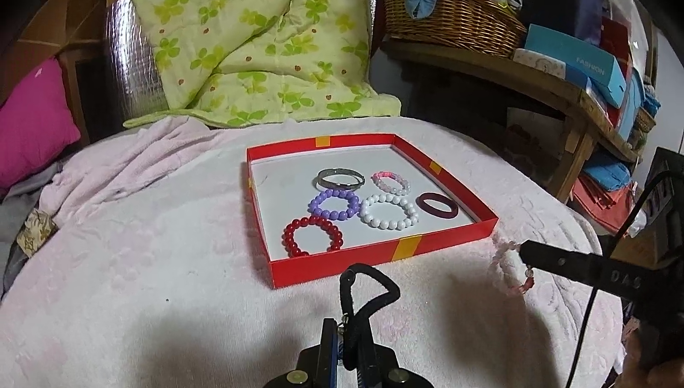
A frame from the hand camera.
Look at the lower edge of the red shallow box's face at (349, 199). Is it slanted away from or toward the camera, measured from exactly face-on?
toward
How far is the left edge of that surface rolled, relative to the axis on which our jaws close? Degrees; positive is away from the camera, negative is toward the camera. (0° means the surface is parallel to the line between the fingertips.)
-3
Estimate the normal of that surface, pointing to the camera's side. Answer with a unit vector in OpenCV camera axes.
(0.06, -0.85, -0.53)
